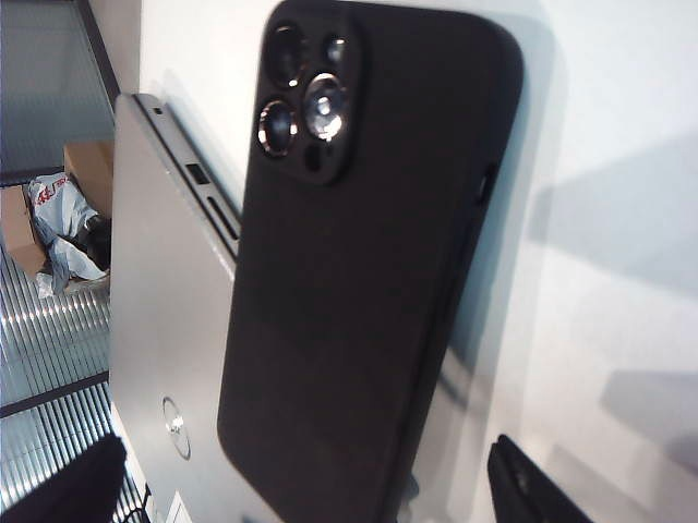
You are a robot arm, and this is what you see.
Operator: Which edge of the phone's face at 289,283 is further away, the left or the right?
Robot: the left edge
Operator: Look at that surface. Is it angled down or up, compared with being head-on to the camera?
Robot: down
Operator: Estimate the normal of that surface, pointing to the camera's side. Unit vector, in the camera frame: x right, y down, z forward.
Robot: [-0.68, 0.14, -0.71]
